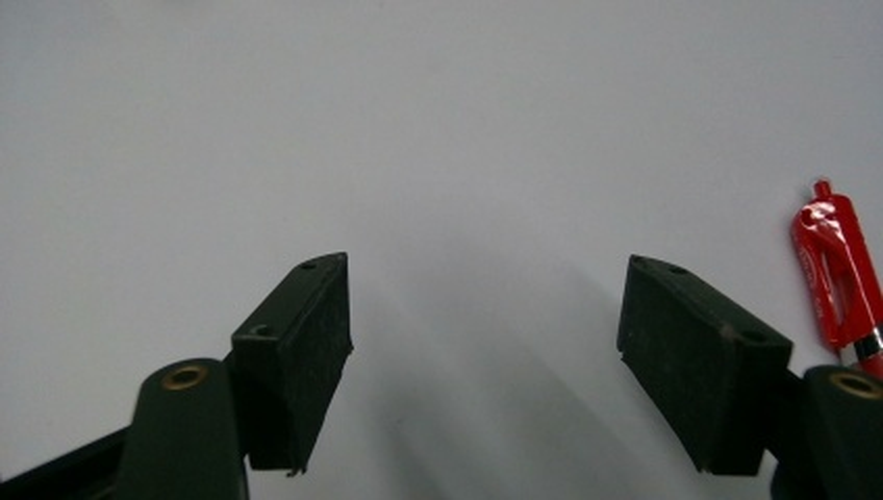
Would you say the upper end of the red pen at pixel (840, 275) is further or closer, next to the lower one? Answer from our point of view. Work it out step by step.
Ends: upper (817, 180); lower (864, 377)
Axis, lower to upper (right, down, forward): (0.26, -0.82, 0.52)
Result: further
